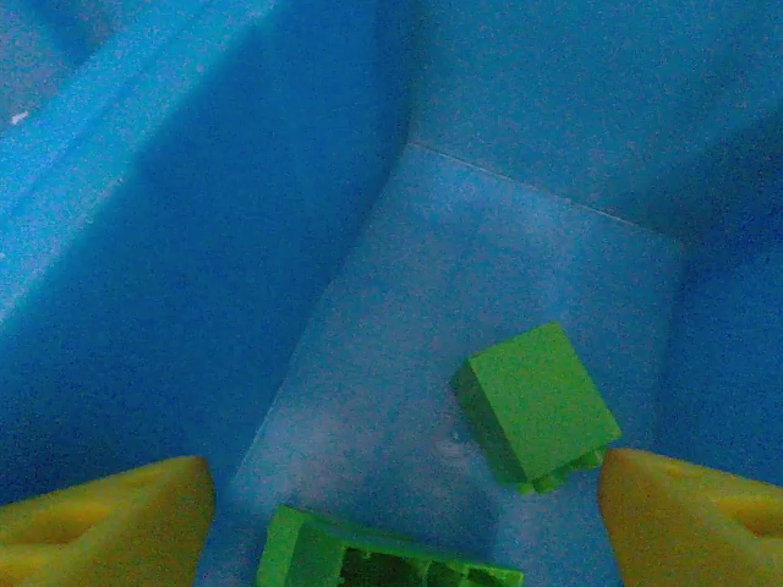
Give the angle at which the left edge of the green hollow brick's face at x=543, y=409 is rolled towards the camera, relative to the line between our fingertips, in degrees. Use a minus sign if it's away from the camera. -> 3
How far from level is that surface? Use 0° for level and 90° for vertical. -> 2 degrees
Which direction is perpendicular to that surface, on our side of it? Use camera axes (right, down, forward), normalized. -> x=0.04, y=-0.38, z=-0.92
